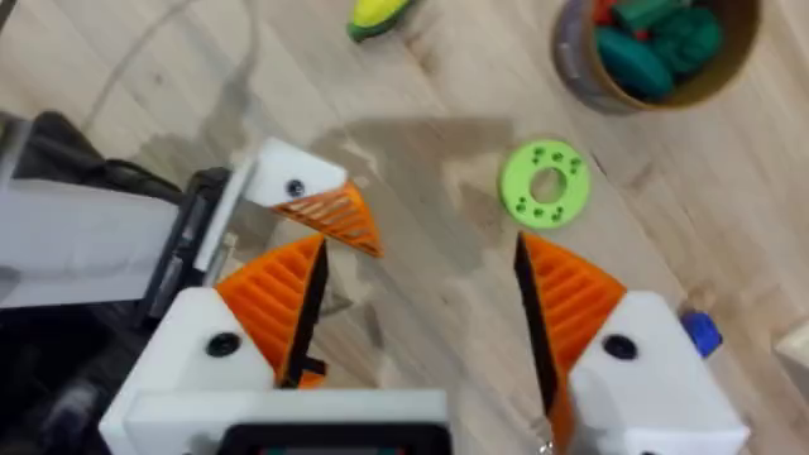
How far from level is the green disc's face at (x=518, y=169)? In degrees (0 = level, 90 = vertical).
1°

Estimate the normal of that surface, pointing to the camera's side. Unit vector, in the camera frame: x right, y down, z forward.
(0.06, 0.20, -0.98)

